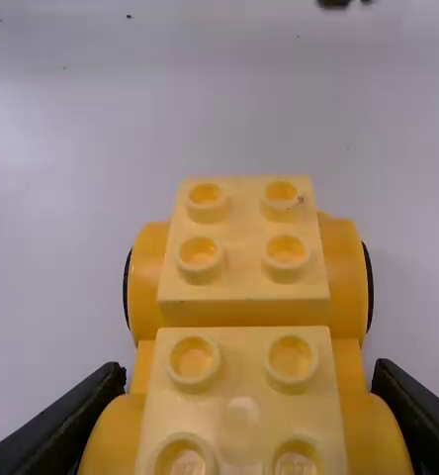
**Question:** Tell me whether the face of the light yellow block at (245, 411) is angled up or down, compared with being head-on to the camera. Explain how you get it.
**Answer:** Normal (right, down, forward): (-0.12, -0.64, -0.76)
Result: up

